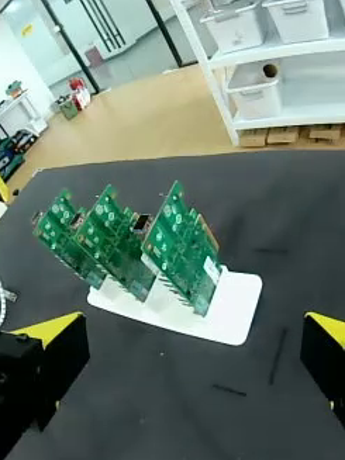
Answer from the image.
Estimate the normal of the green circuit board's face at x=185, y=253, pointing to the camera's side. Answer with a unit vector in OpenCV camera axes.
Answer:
(0.81, 0.08, -0.58)
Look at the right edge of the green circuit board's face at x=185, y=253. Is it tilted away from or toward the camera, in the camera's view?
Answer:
away
